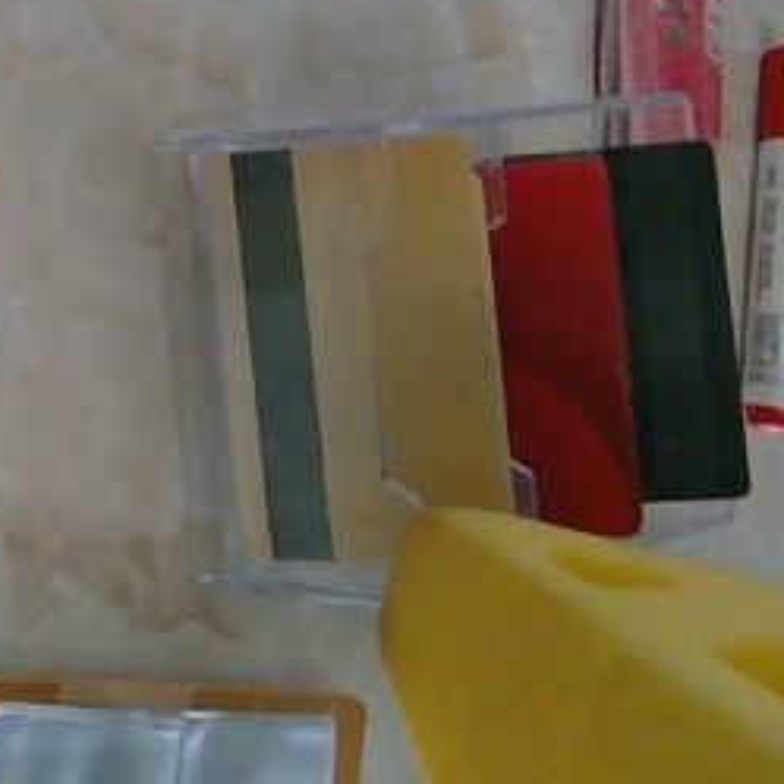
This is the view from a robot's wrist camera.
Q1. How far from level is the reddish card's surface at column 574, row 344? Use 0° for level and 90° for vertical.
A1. 32 deg

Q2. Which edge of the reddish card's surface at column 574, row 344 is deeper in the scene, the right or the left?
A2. Right

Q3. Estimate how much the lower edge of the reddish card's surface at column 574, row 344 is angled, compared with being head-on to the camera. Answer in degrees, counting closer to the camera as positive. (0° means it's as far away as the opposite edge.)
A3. -8

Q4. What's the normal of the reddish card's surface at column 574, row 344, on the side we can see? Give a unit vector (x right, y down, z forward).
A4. (0.45, 0.16, -0.88)

